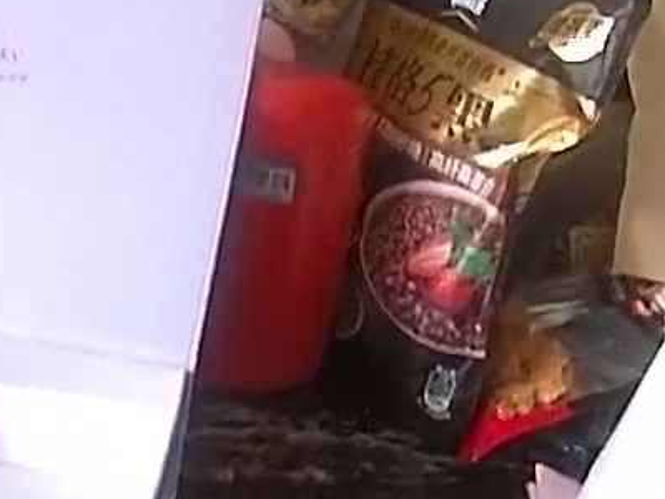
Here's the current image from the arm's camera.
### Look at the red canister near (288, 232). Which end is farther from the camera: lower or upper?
The lower end.

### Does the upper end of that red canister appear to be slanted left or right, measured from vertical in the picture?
Right.

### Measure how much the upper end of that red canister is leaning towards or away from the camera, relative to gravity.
0°.

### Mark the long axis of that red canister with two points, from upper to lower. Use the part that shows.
(316, 69) and (256, 396)

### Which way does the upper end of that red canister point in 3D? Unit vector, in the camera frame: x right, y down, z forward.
x=0.21, y=-0.93, z=-0.30

